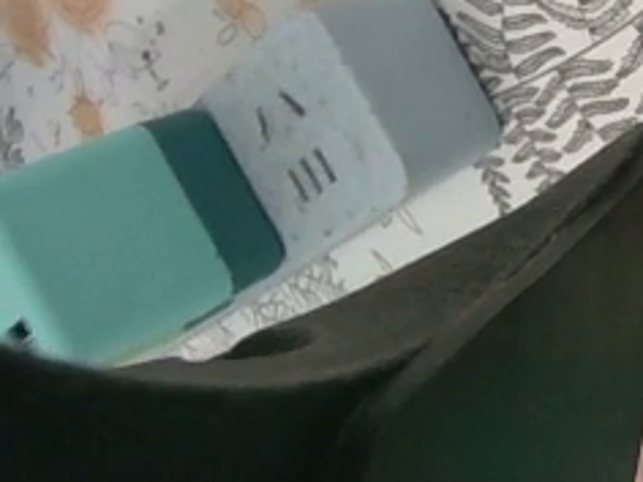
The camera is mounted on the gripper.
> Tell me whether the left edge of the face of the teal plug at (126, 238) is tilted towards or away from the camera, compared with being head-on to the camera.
towards the camera
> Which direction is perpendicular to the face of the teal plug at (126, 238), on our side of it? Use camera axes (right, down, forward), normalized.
(0.39, -0.22, -0.90)
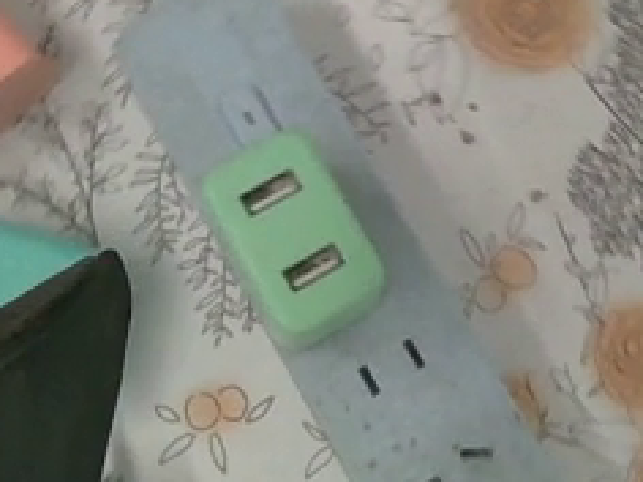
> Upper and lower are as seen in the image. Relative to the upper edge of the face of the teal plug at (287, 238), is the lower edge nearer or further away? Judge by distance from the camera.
nearer
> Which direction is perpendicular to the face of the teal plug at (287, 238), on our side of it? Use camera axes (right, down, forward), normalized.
(0.03, -0.16, -0.99)
